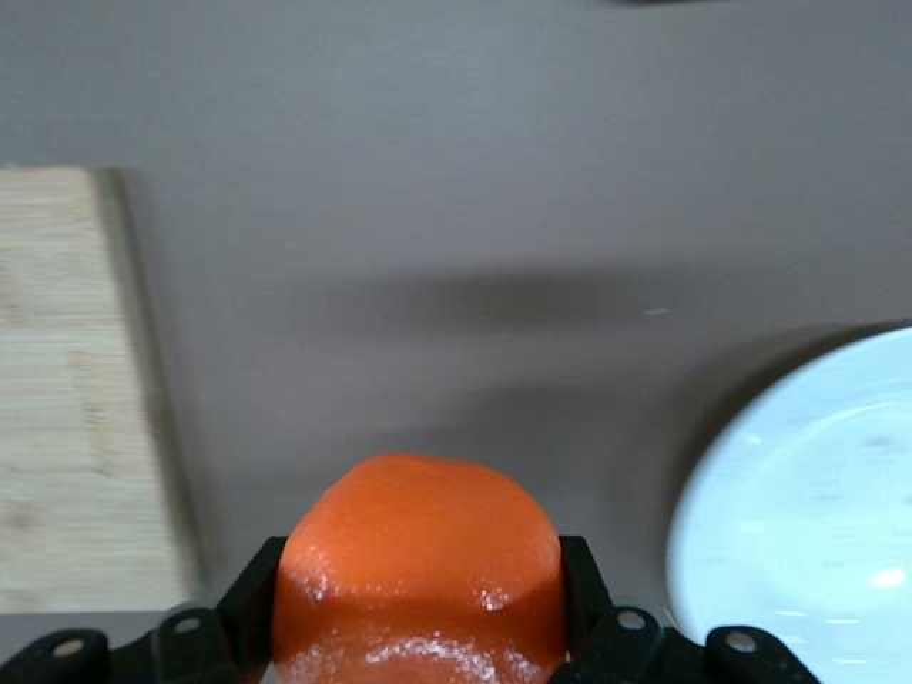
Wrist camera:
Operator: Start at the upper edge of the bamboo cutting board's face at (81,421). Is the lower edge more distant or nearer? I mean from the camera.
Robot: more distant
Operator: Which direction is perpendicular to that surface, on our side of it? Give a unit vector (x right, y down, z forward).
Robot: x=-0.04, y=0.28, z=-0.96
